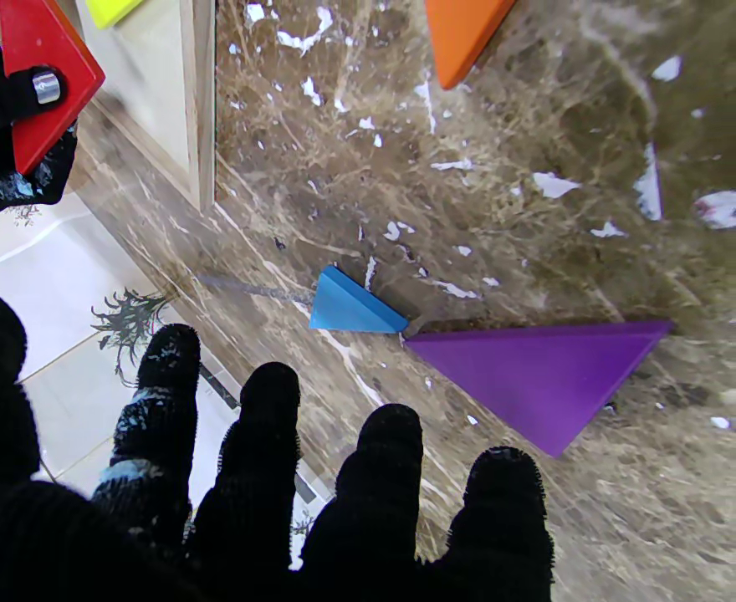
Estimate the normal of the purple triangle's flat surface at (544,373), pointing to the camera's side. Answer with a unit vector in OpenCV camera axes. (-0.67, 0.47, -0.58)
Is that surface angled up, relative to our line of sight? no
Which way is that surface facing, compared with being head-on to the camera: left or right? left
